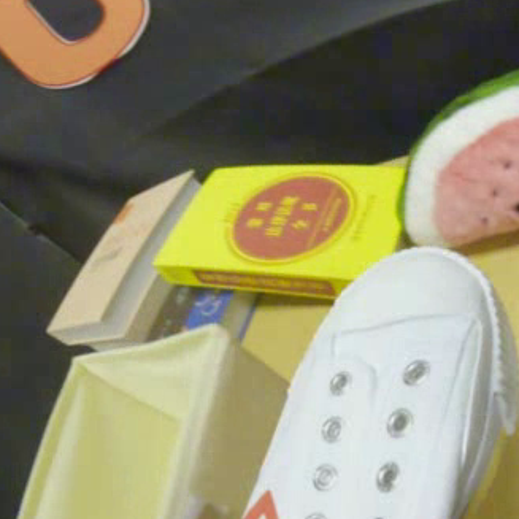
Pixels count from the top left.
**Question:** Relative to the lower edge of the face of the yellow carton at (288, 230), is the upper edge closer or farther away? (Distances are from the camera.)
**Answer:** farther away

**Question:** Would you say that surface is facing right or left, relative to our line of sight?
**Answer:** left

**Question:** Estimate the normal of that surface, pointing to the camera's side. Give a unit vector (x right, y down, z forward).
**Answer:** [-0.35, -0.60, -0.72]

